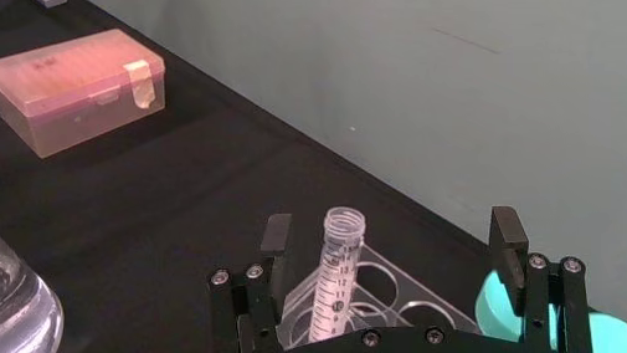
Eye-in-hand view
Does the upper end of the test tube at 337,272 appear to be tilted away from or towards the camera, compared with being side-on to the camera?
Towards the camera

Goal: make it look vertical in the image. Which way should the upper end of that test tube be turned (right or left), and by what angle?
Turn it left by 10 deg

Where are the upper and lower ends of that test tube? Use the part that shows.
348,207 and 325,344

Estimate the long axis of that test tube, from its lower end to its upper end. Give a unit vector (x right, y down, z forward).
x=0.14, y=-0.93, z=-0.34

